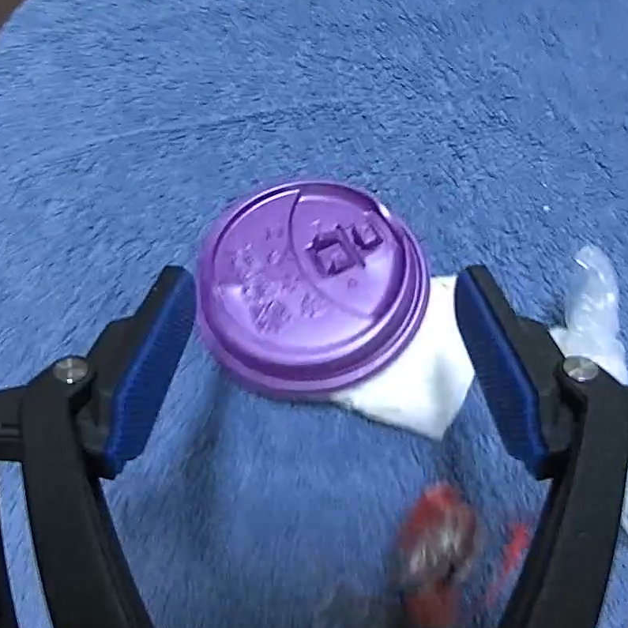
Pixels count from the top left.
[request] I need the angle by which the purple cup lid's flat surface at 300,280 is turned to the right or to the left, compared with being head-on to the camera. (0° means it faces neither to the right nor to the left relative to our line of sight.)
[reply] 5° to the left.
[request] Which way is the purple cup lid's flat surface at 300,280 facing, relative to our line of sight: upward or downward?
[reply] Upward.
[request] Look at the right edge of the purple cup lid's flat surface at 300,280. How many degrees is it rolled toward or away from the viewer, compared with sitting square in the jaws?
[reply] 2° toward the viewer.
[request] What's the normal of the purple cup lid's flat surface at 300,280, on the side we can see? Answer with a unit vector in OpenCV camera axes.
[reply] x=-0.05, y=-0.34, z=-0.94
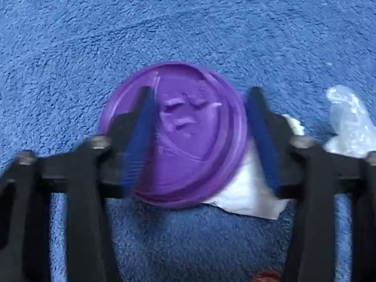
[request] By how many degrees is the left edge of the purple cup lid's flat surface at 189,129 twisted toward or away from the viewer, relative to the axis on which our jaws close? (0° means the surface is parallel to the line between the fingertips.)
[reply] 10° away from the viewer.
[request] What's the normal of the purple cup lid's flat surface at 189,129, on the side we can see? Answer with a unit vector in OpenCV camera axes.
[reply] x=-0.21, y=-0.22, z=-0.95
